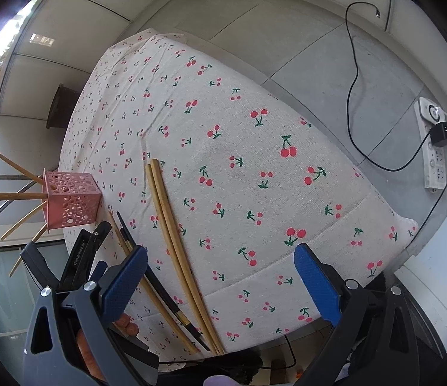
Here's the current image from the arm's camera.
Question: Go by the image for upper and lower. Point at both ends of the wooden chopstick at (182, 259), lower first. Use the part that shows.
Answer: (222, 354) and (153, 158)

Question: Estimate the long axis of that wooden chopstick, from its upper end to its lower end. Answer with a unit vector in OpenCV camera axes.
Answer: x=0.32, y=0.94, z=-0.15

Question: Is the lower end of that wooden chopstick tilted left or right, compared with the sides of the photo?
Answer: Right.

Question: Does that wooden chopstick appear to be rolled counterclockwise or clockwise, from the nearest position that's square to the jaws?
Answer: Counterclockwise.

